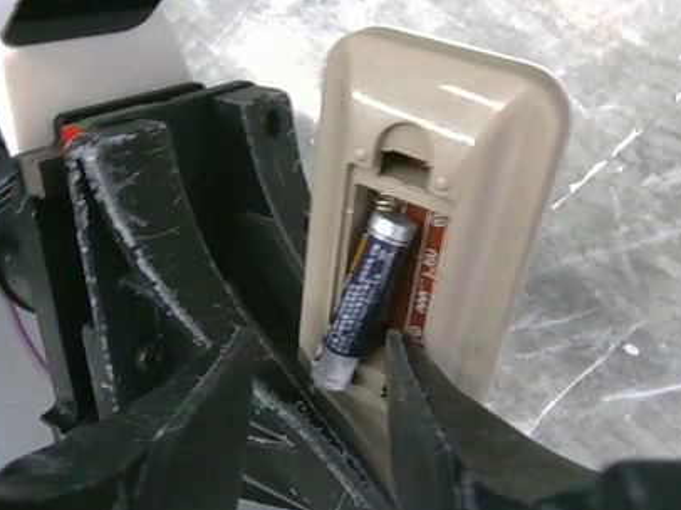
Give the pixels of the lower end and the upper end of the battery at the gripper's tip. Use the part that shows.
(x=327, y=390) and (x=401, y=201)

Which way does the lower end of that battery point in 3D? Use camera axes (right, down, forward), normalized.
[-0.29, 0.81, 0.52]

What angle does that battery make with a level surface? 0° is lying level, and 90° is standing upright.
16°

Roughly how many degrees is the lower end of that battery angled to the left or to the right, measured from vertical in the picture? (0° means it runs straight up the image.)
to the left by 22°

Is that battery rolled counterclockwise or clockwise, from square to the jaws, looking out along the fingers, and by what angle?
clockwise by 18°

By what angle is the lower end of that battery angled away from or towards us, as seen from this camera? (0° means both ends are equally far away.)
away from us by 35°

